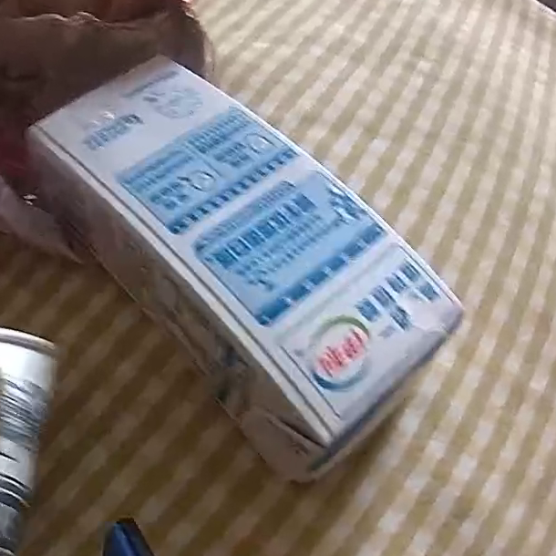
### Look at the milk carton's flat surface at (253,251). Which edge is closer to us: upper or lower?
The lower edge

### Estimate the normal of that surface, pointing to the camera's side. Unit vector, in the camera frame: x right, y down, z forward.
x=0.14, y=-0.54, z=-0.83

